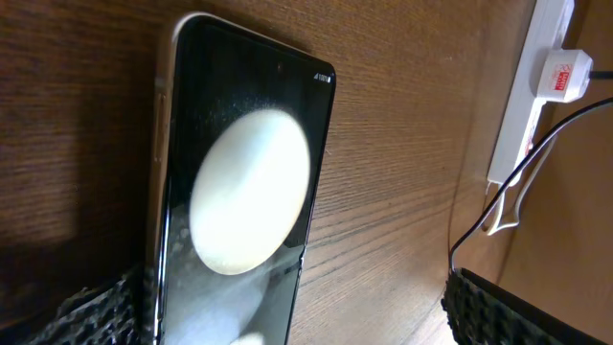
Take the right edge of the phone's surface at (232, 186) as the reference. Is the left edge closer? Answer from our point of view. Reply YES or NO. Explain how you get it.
Normal (right, down, forward): x=0.72, y=0.27, z=-0.64
Result: YES

